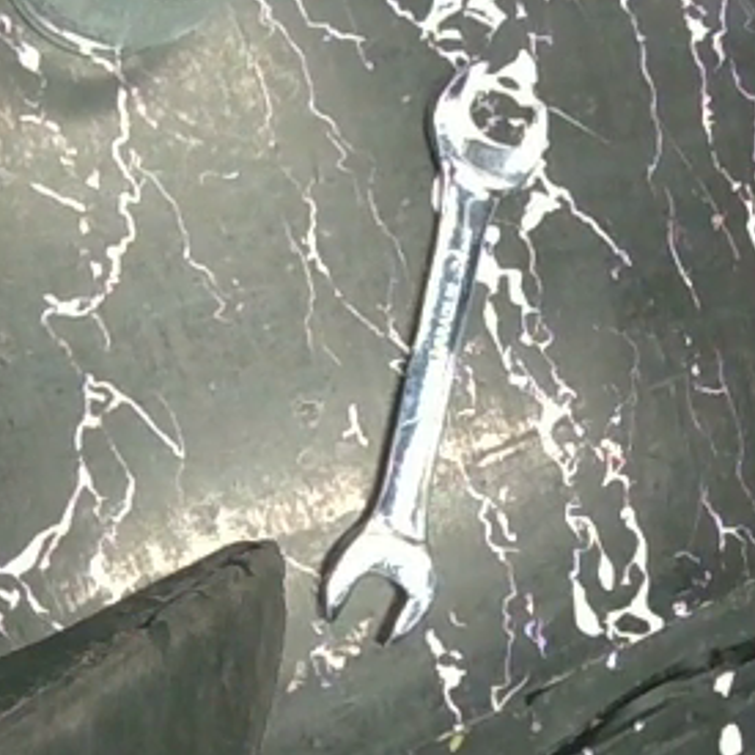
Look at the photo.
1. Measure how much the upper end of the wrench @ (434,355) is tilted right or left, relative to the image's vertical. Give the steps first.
Ends: upper (499,69); lower (371,638)
Result: right by 13°
